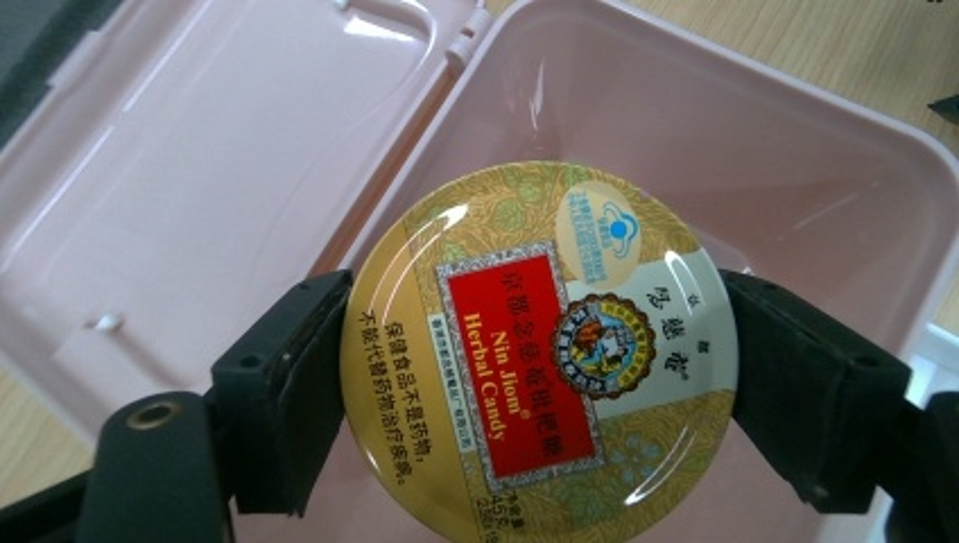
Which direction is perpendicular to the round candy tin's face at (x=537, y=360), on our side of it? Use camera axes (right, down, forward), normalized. (-0.01, -0.04, -1.00)
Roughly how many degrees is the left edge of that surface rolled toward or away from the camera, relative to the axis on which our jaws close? 0 degrees
